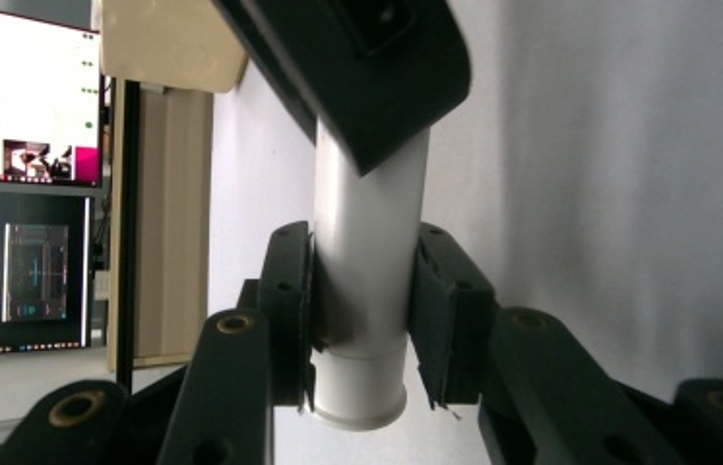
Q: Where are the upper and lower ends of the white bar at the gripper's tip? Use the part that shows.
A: (376, 125) and (351, 429)
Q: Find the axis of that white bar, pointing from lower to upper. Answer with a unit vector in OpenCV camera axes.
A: [0.07, -0.95, -0.31]
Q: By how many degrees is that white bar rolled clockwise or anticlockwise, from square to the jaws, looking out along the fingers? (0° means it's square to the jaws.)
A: 2 degrees clockwise
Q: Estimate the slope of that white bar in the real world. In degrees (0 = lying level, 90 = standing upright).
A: 6 degrees
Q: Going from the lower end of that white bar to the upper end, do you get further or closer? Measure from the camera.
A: Closer
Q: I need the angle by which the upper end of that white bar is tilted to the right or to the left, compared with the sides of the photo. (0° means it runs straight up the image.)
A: 5 degrees right
